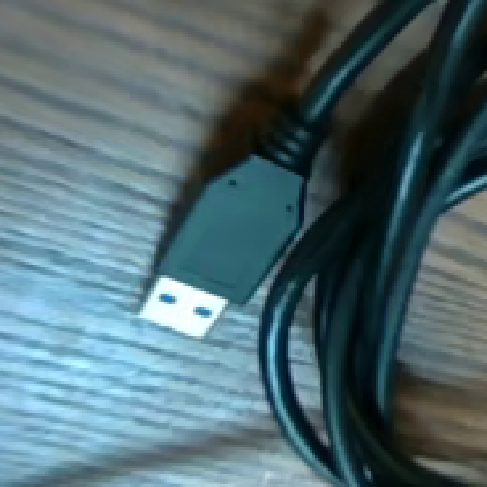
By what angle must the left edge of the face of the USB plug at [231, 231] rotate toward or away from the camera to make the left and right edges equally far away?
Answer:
Turn it toward the camera by 7 degrees.
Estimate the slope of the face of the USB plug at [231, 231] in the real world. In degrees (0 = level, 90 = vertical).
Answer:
4 degrees.
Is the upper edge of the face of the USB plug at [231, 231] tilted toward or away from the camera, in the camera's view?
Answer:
Toward the camera.
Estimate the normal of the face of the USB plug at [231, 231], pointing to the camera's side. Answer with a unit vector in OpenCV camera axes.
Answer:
(-0.10, 0.45, -0.89)
